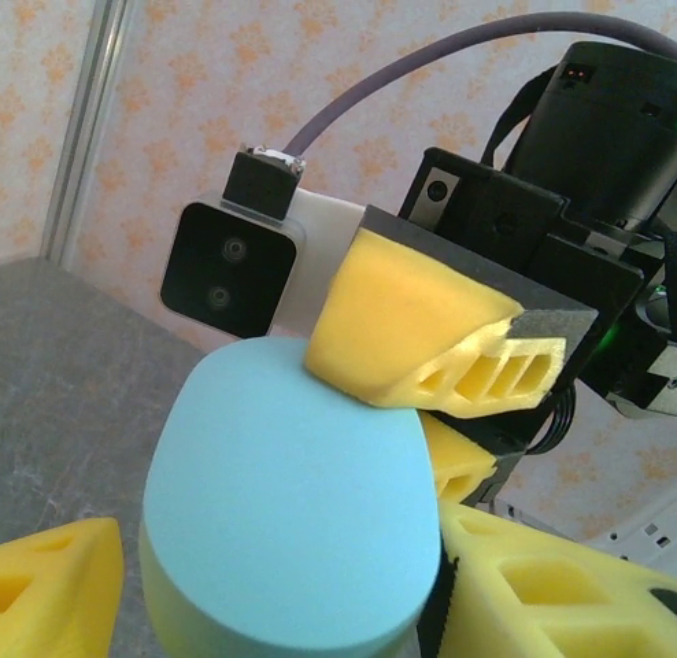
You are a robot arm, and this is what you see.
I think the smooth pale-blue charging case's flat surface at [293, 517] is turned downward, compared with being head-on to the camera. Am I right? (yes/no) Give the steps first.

Normal (right, down, forward): x=0.23, y=-0.80, z=-0.55
Result: No

